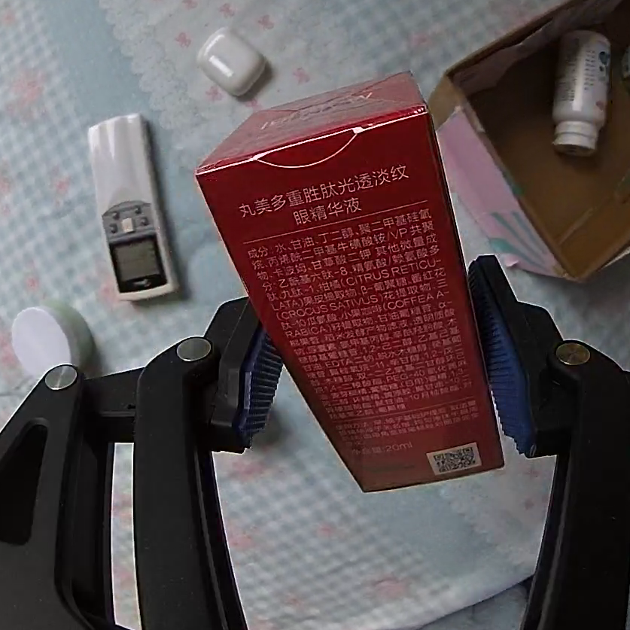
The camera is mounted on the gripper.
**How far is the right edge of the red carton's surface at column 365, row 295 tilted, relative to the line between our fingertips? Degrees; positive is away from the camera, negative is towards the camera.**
0

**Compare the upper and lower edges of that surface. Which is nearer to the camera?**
upper

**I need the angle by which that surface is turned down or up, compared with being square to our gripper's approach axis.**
down by 3 degrees

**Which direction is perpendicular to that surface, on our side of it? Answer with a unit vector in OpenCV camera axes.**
(-0.12, 0.62, -0.77)

